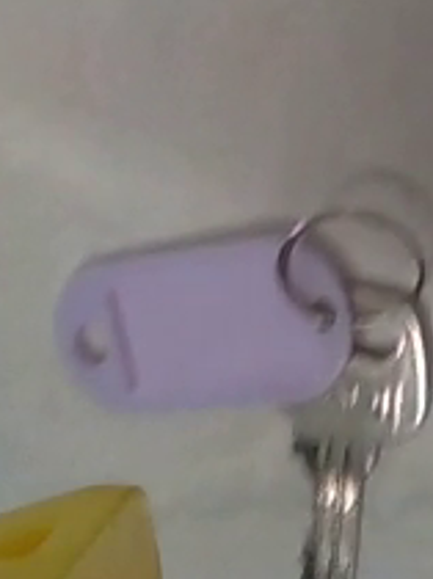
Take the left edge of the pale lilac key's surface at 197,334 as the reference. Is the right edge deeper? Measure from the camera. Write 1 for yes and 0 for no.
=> 0
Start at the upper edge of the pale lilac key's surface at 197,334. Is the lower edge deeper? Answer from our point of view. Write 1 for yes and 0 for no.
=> 1
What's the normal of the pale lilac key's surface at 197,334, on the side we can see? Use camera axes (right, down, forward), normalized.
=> (-0.54, 0.27, -0.80)
